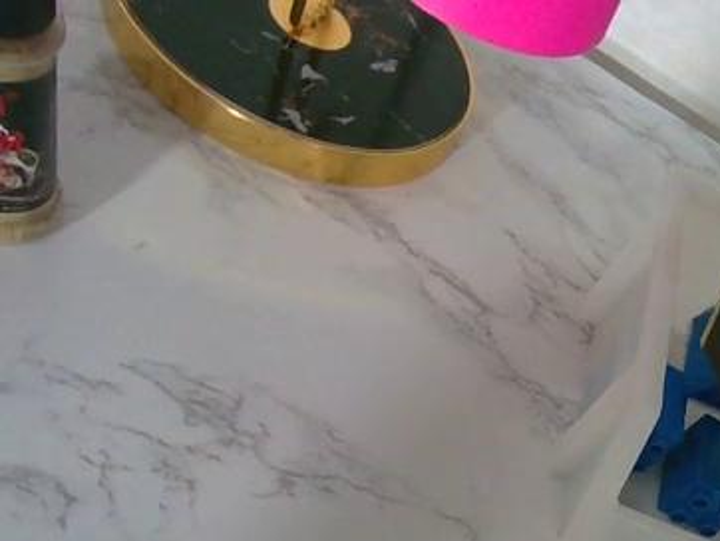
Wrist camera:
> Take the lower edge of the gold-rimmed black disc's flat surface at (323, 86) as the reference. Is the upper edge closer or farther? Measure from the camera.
farther
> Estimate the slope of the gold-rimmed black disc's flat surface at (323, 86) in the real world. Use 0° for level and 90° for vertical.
1 degree
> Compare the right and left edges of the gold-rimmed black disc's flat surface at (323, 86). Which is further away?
right
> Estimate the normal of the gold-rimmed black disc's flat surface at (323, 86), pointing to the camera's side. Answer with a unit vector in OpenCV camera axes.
[0.28, -0.60, -0.74]
